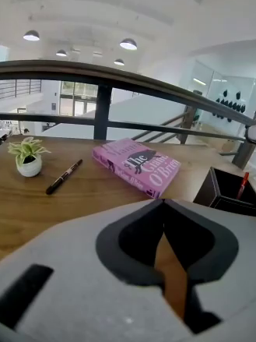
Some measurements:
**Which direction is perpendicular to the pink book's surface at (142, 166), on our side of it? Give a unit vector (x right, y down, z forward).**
[0.10, -0.77, -0.63]

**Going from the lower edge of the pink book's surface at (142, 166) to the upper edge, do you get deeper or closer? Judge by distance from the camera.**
Deeper

